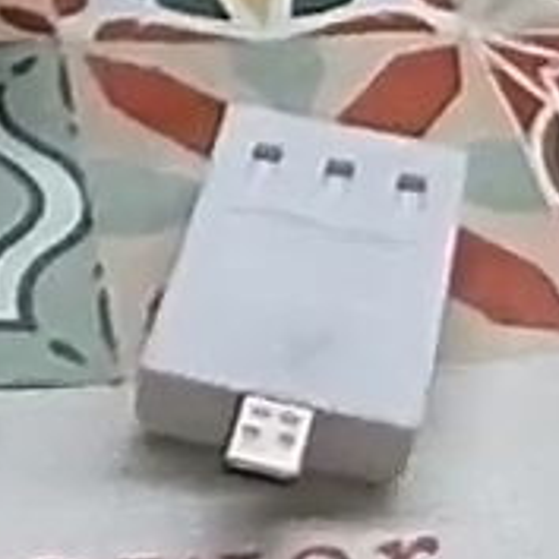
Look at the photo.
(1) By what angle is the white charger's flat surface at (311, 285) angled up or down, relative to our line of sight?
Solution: up by 47°
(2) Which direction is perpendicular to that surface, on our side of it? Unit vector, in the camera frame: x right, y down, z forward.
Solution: [0.15, -0.72, -0.67]
